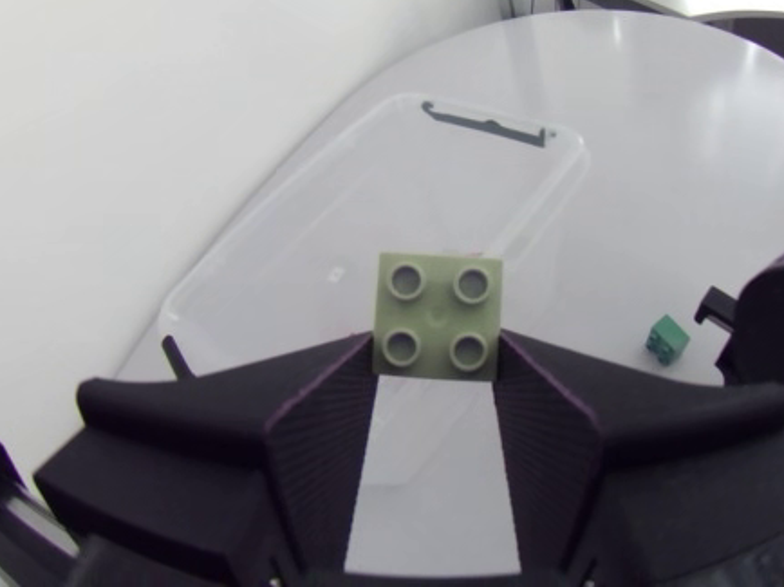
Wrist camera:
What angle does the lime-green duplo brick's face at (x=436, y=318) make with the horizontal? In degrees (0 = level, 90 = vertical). 35 degrees
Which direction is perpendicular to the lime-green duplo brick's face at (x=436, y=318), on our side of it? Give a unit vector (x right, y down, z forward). x=-0.13, y=-0.01, z=-0.99
